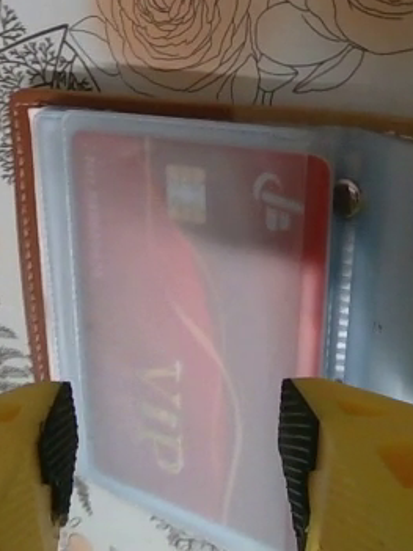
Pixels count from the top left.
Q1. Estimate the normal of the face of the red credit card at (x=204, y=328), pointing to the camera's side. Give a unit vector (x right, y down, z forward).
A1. [-0.47, 0.39, -0.79]

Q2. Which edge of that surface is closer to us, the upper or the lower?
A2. upper

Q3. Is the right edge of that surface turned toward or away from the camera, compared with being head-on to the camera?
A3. toward

